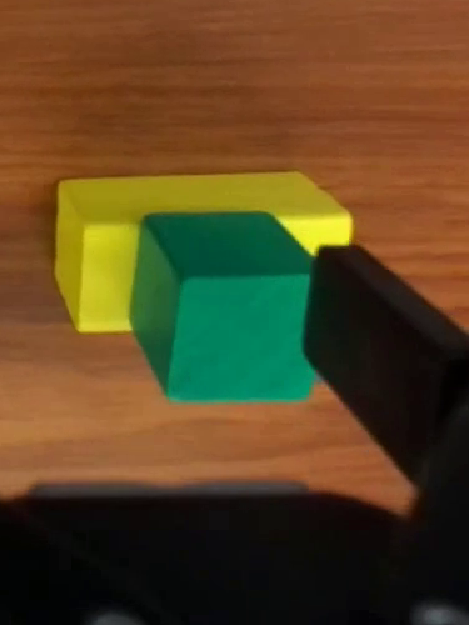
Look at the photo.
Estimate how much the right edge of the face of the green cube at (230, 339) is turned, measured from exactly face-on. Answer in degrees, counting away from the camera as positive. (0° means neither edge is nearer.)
20
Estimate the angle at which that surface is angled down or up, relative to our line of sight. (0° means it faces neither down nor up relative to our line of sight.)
30 degrees down
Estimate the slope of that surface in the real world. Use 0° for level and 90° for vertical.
3 degrees
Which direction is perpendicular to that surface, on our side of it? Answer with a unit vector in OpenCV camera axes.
x=0.31, y=0.45, z=-0.84
